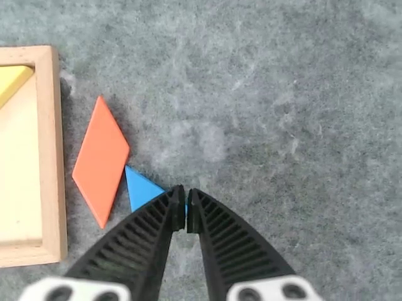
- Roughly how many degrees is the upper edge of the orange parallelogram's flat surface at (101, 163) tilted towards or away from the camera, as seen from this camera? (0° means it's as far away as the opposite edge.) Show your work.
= Normal (right, down, forward): [0.16, -0.01, -0.99]
Result: towards by 2°
